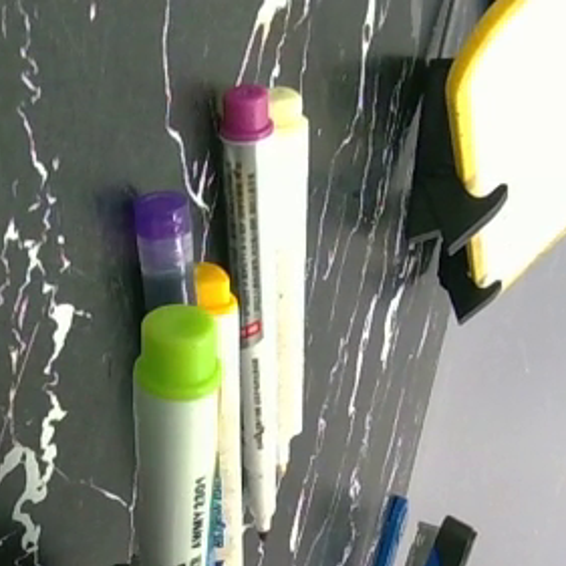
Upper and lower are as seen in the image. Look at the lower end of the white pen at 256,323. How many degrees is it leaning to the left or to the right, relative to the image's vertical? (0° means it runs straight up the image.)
To the right by 2 degrees.

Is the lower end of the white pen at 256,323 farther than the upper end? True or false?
True.

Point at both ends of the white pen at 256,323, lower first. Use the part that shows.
264,538 and 246,85

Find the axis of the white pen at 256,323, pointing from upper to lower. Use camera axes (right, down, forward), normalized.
[0.02, 0.84, 0.54]

